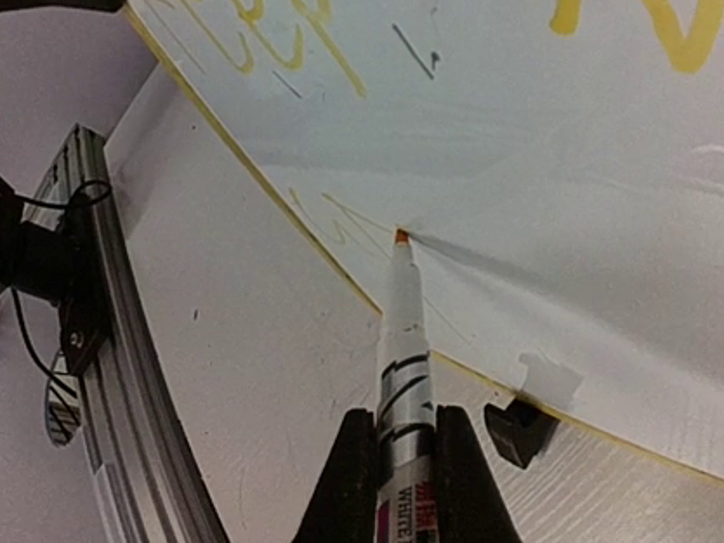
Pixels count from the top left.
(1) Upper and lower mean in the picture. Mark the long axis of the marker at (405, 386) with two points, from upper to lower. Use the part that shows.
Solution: (404, 229) and (406, 542)
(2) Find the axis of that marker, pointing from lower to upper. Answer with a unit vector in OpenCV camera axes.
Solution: [0.06, -0.58, 0.81]
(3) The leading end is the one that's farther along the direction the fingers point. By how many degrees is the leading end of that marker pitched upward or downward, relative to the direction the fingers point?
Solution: 5° downward
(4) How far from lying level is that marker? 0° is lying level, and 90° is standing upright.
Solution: 28°
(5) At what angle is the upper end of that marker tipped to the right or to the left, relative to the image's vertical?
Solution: 0°
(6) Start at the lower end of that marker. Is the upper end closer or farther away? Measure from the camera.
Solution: farther away
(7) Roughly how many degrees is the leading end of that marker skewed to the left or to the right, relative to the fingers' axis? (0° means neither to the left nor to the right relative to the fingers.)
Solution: 0°
